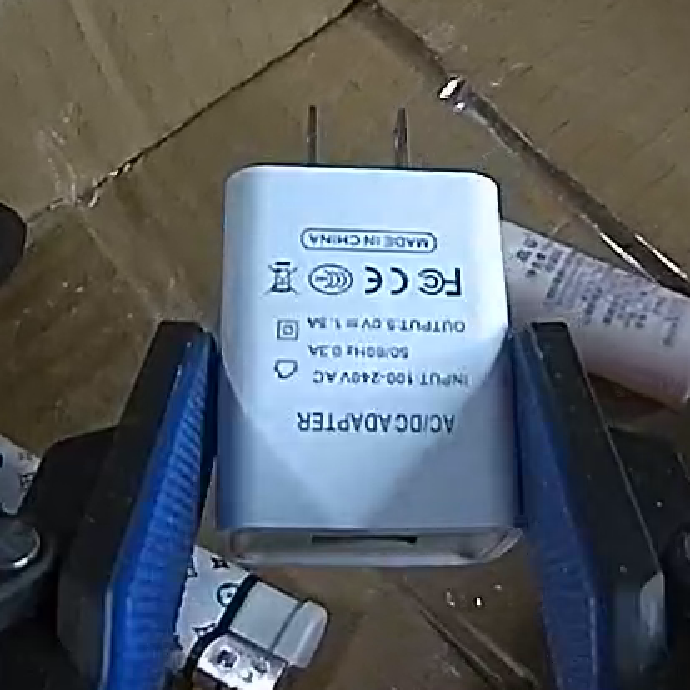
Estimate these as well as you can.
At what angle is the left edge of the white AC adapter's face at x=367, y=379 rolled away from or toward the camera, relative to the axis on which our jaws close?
3 deg toward the camera
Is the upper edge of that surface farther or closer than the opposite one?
Farther
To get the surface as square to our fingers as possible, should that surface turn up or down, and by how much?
Turn it 45 deg down
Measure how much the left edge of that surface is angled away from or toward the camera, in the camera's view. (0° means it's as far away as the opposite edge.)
4 deg toward the camera
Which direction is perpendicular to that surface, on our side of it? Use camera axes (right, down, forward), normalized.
(0.04, -0.28, -0.96)
